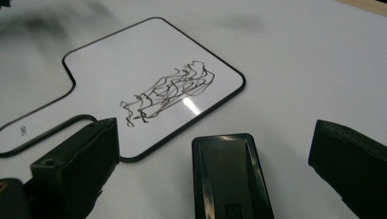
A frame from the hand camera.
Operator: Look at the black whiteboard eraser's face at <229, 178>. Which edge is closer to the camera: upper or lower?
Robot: The lower edge.
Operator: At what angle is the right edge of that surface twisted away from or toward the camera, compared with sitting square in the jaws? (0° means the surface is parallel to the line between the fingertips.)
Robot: 5° toward the camera.
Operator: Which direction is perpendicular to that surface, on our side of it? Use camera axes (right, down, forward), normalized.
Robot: x=-0.08, y=-0.59, z=-0.80
